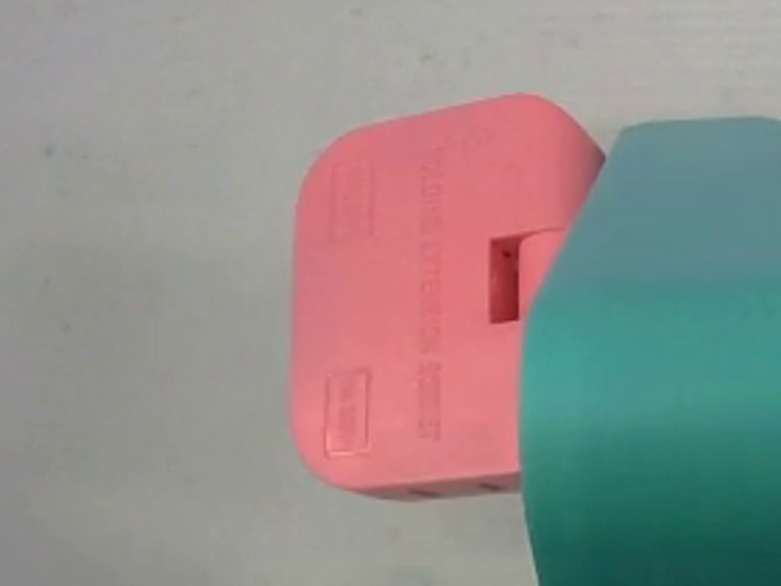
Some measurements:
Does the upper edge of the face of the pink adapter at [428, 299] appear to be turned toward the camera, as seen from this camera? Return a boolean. False
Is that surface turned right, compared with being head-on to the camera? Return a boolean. False
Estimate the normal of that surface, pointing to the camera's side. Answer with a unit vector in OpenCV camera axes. (-0.54, -0.30, -0.79)
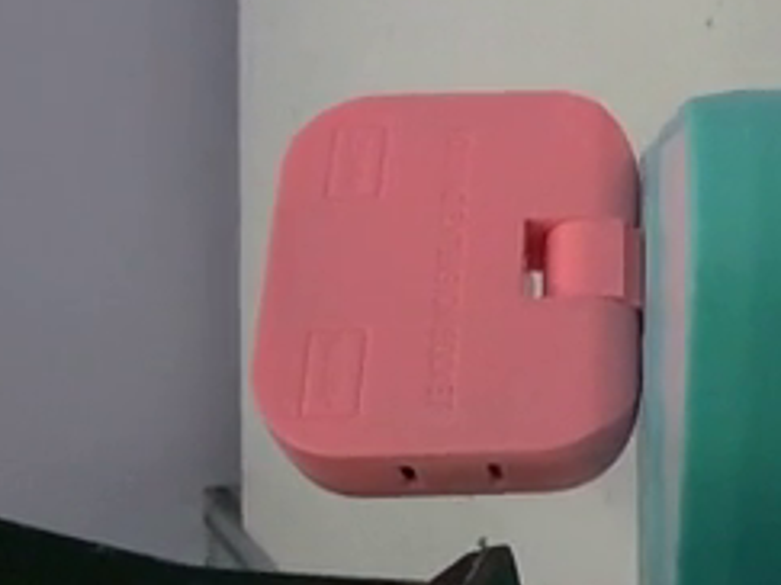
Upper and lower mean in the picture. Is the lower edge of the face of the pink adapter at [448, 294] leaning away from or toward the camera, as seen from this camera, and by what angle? Toward by 31°.
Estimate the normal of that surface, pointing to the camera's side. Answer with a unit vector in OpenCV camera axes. (-0.31, -0.49, -0.82)
